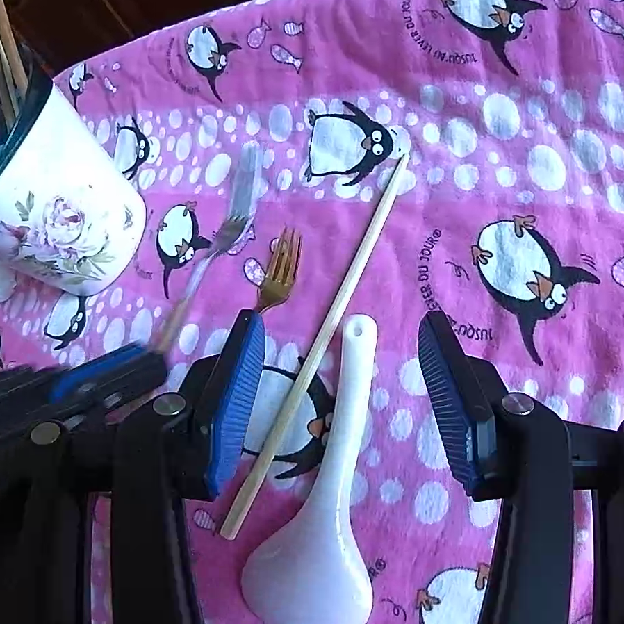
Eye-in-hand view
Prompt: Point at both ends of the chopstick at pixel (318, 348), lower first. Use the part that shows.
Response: (223, 537) and (408, 153)

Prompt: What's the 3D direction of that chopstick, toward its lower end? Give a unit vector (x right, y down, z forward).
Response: x=-0.43, y=0.89, z=-0.14

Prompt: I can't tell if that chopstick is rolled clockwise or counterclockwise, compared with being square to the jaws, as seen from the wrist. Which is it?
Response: Clockwise.

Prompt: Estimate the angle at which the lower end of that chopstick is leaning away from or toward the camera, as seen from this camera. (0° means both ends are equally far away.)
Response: Toward by 6°.

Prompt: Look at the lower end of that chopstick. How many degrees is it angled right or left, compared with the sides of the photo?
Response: Left by 26°.

